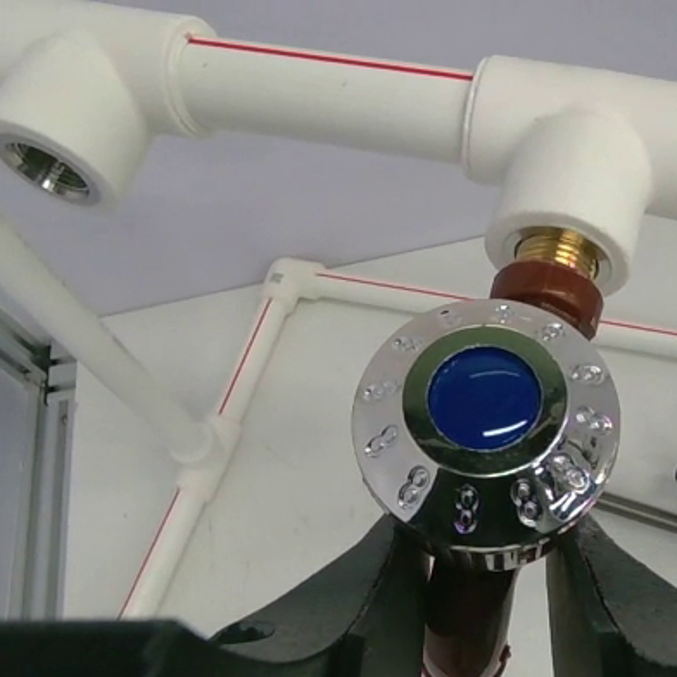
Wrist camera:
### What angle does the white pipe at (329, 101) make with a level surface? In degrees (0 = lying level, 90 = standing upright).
1°

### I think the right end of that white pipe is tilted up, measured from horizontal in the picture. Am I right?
no

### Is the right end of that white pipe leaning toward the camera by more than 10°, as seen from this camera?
yes

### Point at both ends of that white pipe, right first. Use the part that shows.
(465, 121) and (179, 79)

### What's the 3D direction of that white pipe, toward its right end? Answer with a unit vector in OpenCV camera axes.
[0.89, 0.19, -0.41]

